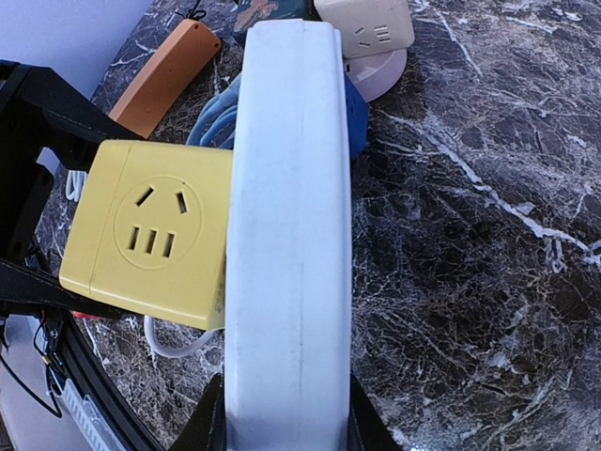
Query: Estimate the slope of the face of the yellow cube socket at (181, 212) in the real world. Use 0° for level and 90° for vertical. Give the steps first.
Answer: Normal (right, down, forward): (0.04, -0.29, -0.96)
Up: (-0.41, -0.22, -0.89)
Result: 27 deg
